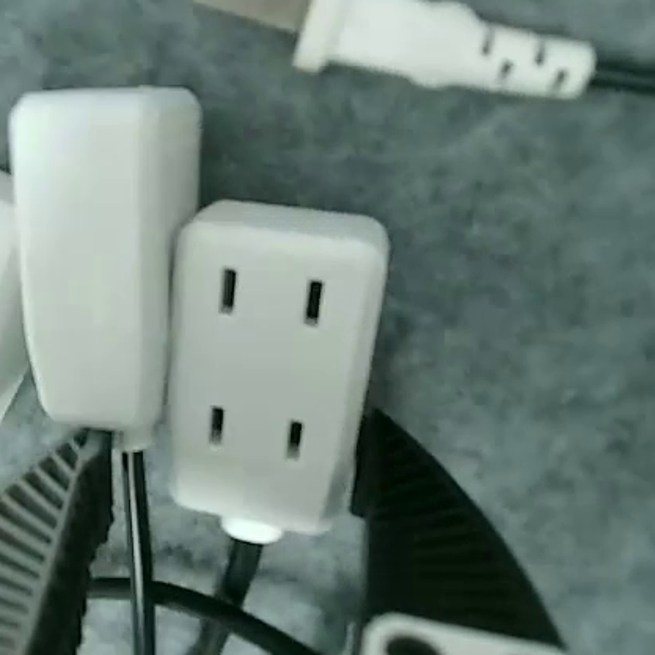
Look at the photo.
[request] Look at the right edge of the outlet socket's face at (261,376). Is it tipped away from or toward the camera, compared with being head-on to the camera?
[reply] Toward the camera
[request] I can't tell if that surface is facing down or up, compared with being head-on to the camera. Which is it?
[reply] Down
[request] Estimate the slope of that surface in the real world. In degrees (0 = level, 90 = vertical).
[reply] 4 deg
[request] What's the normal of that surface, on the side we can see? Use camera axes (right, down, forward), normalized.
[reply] x=-0.08, y=0.25, z=-0.96
